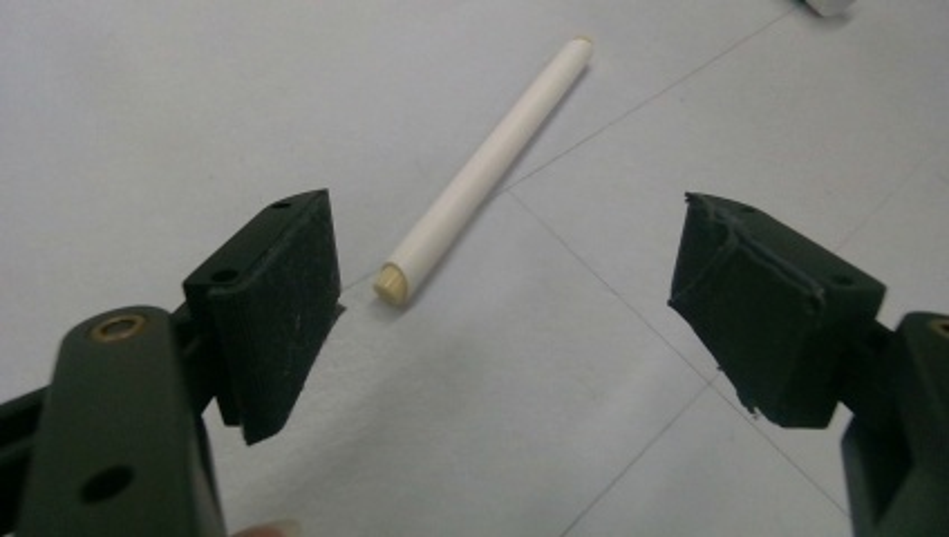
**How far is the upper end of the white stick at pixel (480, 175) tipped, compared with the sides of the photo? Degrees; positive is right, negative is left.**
39

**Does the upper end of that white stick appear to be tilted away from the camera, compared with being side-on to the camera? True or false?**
True

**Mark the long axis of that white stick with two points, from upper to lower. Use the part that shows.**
(588, 39) and (382, 298)

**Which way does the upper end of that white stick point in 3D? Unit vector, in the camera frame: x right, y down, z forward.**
x=0.52, y=-0.73, z=0.44

